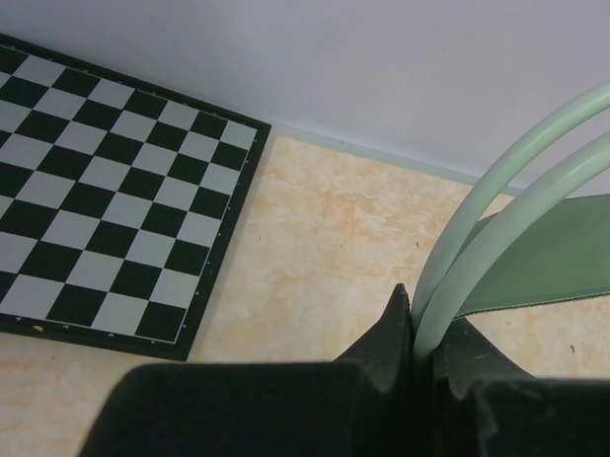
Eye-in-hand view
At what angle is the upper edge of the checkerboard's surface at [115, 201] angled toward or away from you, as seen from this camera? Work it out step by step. Normal (right, down, forward): [0.17, -0.46, -0.87]
Result: Away by 31°.
